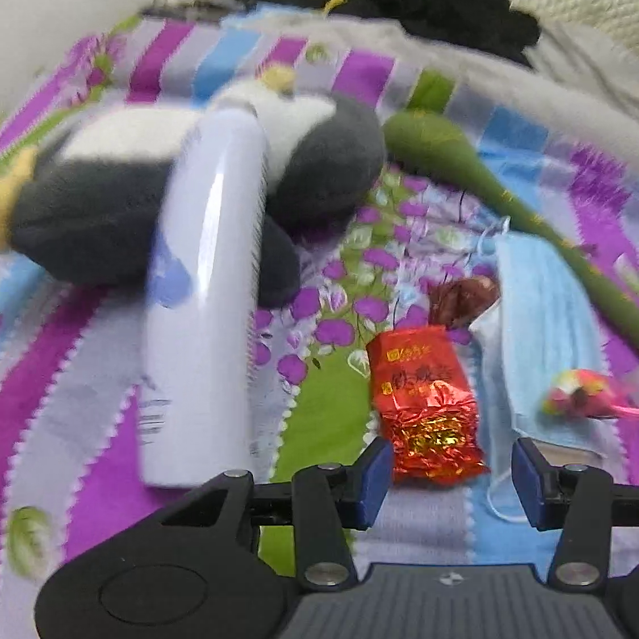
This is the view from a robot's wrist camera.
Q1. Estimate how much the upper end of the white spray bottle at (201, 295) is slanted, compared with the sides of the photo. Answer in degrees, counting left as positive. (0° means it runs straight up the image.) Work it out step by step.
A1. Ends: upper (233, 104); lower (205, 489)
Result: -4

